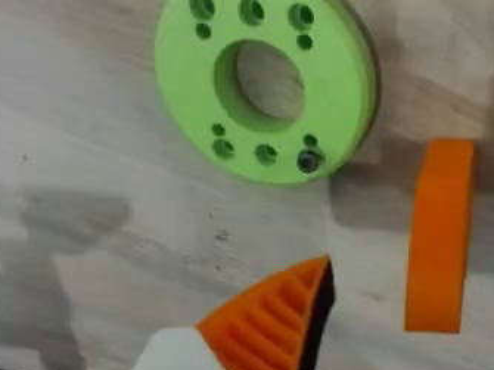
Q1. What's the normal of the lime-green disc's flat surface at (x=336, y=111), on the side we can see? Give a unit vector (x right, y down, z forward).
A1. [-0.40, 0.41, -0.82]

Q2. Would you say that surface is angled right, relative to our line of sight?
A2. No

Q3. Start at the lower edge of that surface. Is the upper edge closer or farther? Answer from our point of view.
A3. Closer

